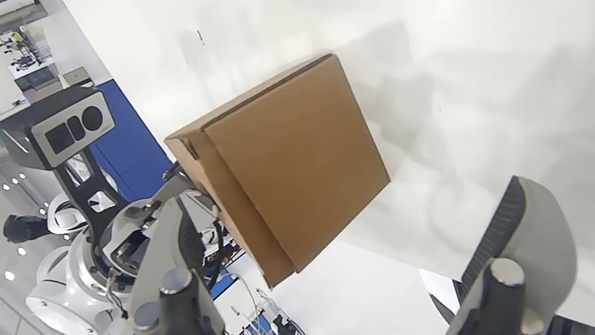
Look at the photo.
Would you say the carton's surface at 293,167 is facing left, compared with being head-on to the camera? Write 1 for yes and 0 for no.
0
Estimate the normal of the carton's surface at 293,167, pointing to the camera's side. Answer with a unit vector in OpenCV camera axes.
x=0.47, y=0.05, z=-0.88
